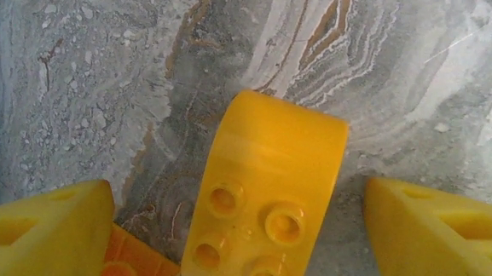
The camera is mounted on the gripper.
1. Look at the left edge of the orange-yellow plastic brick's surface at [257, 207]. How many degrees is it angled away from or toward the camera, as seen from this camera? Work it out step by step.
Normal (right, down, forward): (-0.19, 0.19, -0.96)
Result: away by 10 deg
